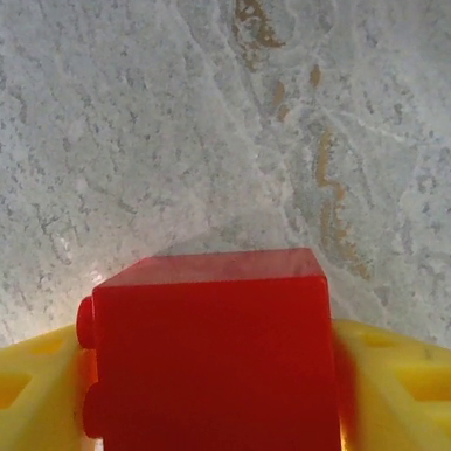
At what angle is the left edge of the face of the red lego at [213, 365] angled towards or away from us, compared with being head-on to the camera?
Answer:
6 degrees away from us.
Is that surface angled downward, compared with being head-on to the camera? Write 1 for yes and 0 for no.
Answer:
1
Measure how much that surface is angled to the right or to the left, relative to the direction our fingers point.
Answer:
6 degrees to the left.
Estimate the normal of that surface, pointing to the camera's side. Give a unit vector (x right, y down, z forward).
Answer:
x=-0.06, y=0.12, z=-0.99
